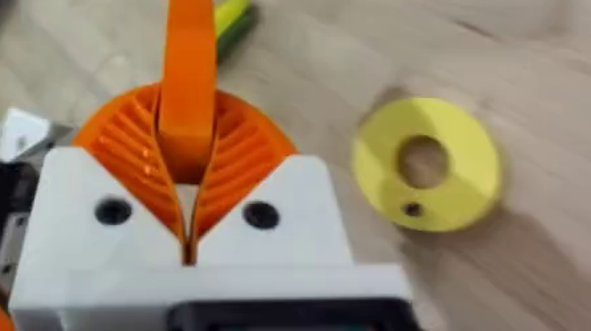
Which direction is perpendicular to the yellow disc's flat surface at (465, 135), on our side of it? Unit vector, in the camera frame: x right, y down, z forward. x=-0.44, y=-0.18, z=-0.88
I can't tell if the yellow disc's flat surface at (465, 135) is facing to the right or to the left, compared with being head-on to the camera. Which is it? to the left
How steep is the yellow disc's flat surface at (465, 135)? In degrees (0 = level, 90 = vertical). 1°
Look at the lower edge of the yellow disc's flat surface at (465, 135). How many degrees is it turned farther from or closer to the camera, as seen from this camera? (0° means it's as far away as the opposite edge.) 13° closer to the camera
